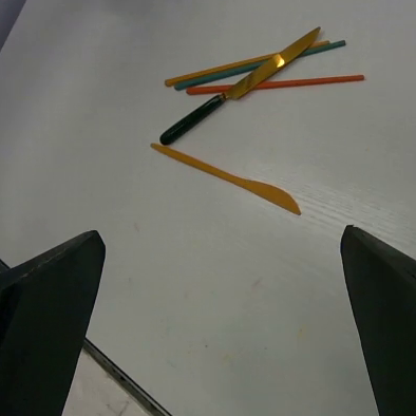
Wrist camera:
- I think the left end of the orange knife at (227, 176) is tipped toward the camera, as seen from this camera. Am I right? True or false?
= False
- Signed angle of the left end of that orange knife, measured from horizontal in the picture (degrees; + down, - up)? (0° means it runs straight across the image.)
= -22
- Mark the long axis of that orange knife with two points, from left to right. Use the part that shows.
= (151, 145) and (303, 207)
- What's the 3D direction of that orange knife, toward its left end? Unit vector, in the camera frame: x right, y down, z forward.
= [-0.75, -0.36, 0.55]
